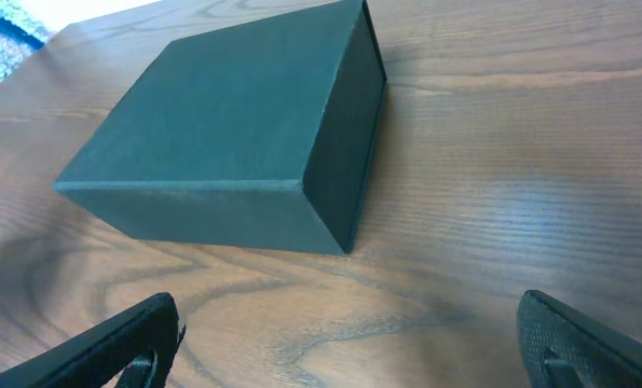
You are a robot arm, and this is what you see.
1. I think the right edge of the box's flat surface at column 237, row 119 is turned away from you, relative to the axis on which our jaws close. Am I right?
No.
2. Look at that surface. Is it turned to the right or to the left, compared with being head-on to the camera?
Left.
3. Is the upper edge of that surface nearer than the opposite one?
No.
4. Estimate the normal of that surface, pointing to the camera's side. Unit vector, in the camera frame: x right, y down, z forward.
(-0.35, -0.56, -0.75)
